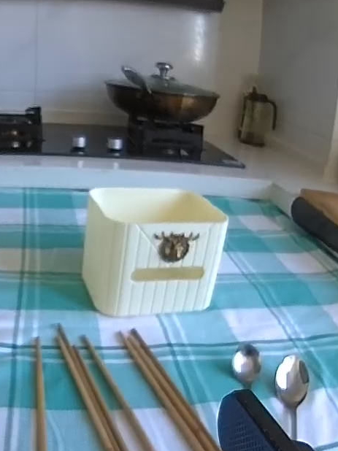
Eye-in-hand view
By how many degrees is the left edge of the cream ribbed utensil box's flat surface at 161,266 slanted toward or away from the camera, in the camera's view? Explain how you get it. Normal (right, down, forward): (0.37, 0.39, -0.84)
Result: 23° toward
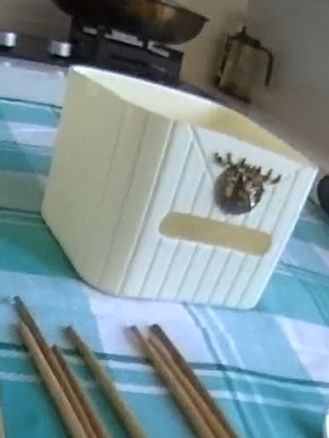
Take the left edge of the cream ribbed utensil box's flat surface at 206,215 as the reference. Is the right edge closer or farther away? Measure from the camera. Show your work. Normal (right, down, forward): (0.44, 0.48, -0.76)
Result: farther away
